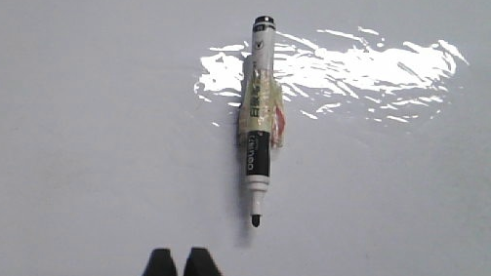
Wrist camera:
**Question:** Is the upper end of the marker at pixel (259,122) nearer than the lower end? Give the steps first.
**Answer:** Ends: upper (264,16); lower (255,226)
Axis, lower to upper (right, down, forward): (0.05, -0.95, 0.30)
Result: No

